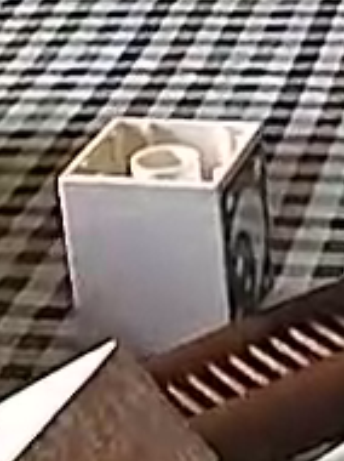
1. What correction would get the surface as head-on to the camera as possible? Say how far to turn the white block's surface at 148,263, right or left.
turn it right by 21 deg
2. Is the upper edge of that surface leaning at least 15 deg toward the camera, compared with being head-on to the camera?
yes
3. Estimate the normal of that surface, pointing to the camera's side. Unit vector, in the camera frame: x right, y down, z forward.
[-0.32, 0.39, -0.86]
